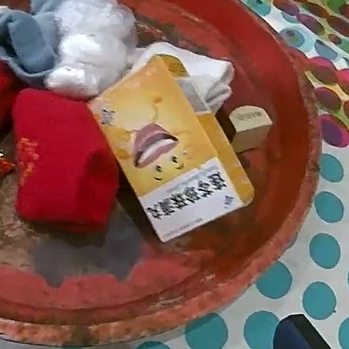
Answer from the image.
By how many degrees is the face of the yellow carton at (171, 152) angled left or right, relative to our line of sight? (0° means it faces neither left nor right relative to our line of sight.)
left by 21 degrees
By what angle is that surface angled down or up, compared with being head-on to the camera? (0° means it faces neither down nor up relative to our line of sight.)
down by 10 degrees
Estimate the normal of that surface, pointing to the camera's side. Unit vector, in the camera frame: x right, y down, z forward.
x=-0.34, y=0.21, z=-0.92
